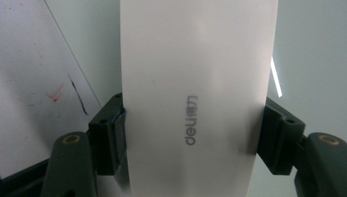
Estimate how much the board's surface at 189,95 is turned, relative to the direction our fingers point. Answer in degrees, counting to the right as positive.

-2

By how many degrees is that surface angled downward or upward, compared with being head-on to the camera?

12 degrees downward.

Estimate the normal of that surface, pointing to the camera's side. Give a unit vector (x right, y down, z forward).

[-0.03, 0.22, -0.98]

